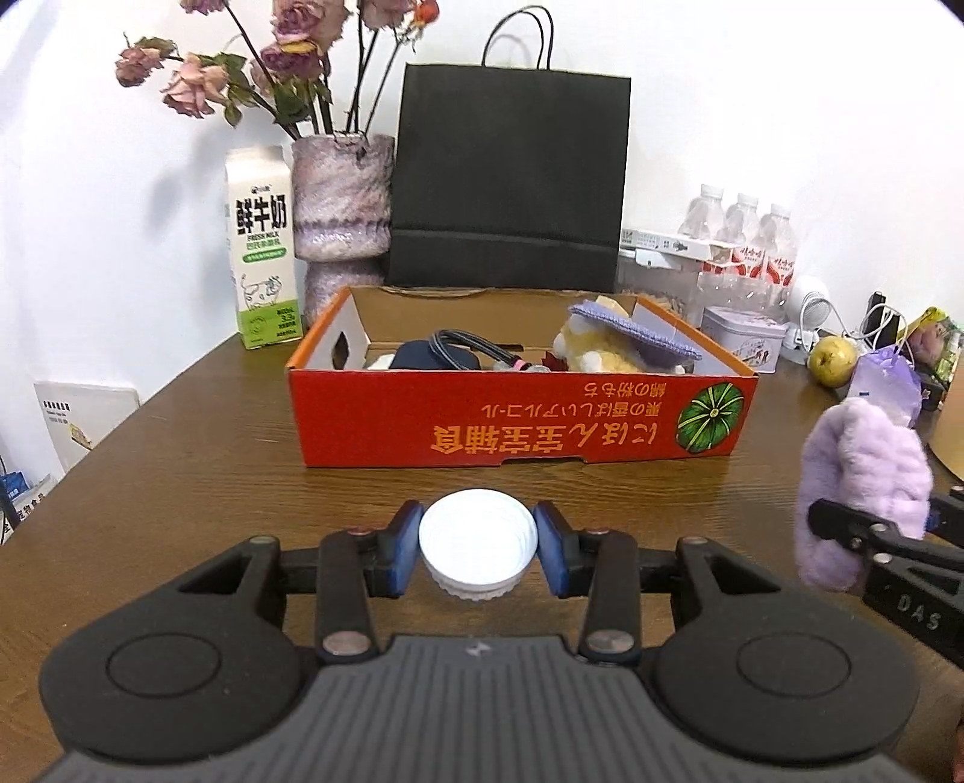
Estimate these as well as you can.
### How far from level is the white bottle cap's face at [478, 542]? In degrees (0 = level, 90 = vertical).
16°

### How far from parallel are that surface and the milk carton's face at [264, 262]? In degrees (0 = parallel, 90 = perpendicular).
80°

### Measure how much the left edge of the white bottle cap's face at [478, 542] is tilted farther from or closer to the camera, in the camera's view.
3° farther from the camera

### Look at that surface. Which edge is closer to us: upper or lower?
The lower edge

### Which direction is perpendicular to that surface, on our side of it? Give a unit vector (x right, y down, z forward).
[-0.04, -0.76, -0.65]

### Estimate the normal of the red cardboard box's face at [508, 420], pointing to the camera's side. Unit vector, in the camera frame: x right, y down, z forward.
[0.11, 0.49, -0.87]

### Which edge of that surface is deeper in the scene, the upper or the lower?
The lower edge

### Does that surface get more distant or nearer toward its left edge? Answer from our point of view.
Nearer

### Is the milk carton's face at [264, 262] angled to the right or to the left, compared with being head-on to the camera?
To the right

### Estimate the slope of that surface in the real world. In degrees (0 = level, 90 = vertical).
89°

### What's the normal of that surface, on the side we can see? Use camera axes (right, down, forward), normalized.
[0.58, 0.37, -0.73]

